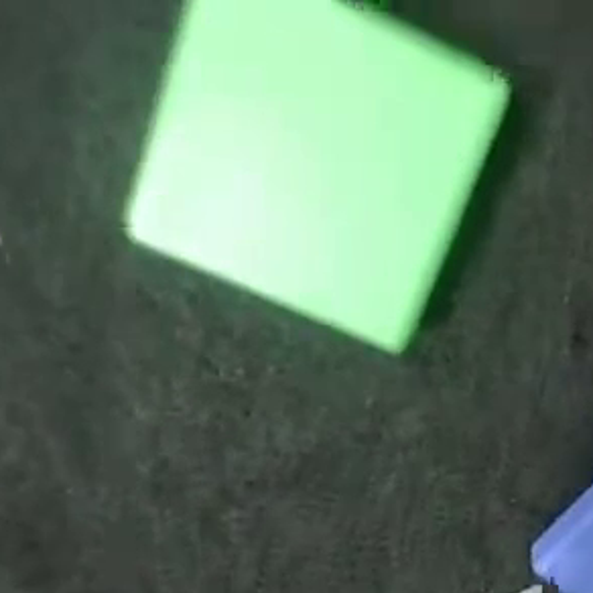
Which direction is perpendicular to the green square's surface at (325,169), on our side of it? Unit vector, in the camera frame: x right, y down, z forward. (-0.29, 0.18, -0.94)
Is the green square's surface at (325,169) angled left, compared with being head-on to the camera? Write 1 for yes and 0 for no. 1
